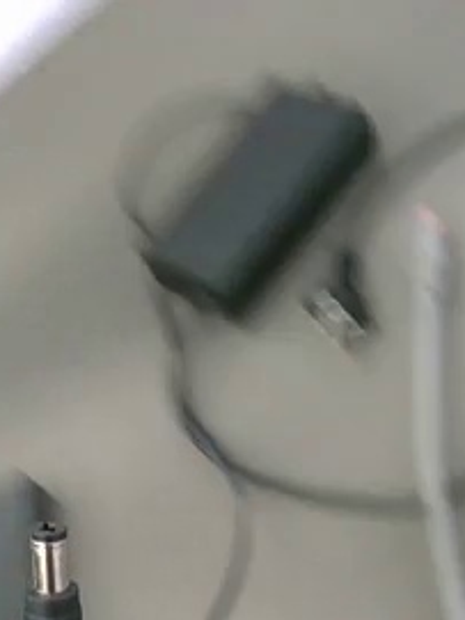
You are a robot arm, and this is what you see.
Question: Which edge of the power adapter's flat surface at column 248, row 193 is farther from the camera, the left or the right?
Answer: Left.

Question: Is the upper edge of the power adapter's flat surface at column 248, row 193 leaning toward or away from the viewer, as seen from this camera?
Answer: Away.

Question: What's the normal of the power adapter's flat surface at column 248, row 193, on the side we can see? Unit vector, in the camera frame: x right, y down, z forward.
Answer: (-0.31, -0.54, -0.79)

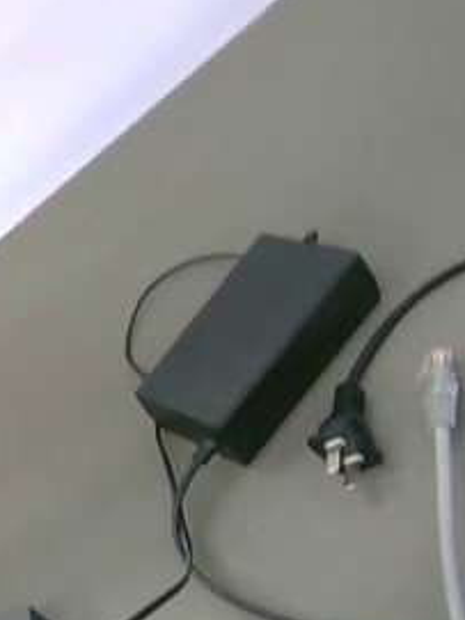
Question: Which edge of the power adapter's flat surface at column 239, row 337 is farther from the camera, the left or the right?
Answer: Left.

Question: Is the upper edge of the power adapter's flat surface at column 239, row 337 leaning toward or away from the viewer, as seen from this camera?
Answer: Away.

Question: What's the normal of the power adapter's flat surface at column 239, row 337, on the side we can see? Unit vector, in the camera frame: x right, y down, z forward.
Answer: (-0.36, -0.60, -0.71)

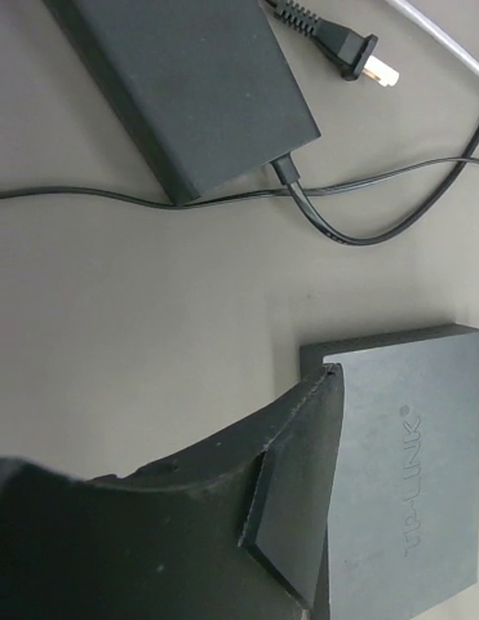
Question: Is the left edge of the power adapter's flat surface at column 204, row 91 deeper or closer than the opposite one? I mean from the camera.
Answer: Closer.

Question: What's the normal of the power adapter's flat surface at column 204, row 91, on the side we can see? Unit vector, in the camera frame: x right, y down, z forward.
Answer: (0.29, 0.14, -0.95)

